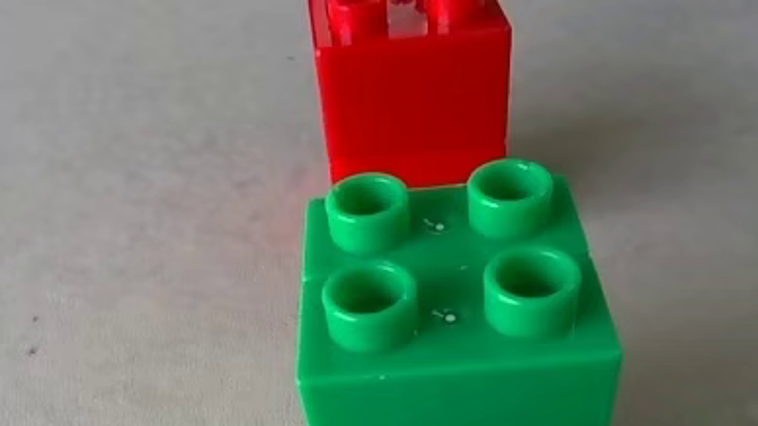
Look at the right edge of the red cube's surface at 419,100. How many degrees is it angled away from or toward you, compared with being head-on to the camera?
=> 7 degrees away
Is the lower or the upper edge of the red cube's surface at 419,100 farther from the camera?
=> lower
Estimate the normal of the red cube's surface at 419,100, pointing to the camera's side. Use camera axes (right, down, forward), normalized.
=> x=0.07, y=0.57, z=-0.82
